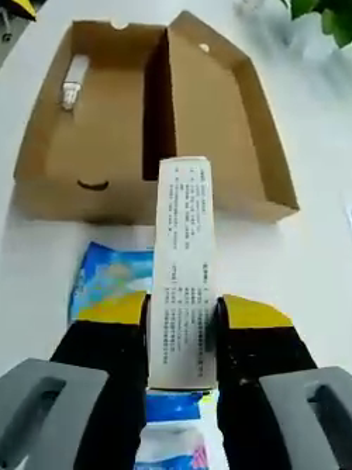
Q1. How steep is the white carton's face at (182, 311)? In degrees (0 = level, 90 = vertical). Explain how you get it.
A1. Normal (right, down, forward): (0.05, -0.45, -0.89)
Up: (0.18, -0.37, -0.91)
Result: 9°

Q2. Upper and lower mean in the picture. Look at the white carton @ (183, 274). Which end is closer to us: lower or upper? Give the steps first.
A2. Ends: lower (180, 389); upper (186, 158)
Axis, upper to lower (right, down, forward): (-0.04, 0.88, -0.47)
Result: the lower end

